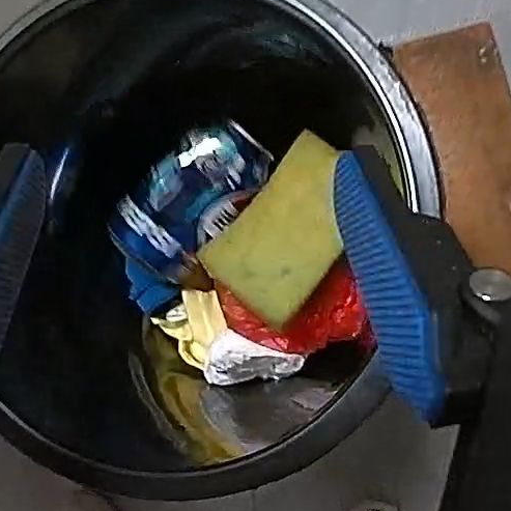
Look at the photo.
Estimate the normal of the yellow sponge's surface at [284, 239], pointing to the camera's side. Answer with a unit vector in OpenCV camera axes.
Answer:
[-0.23, 0.05, -0.97]
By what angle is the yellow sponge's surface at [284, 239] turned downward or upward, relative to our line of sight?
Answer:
Down by 2°
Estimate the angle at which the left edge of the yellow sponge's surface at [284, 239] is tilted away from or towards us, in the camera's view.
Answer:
Away by 11°
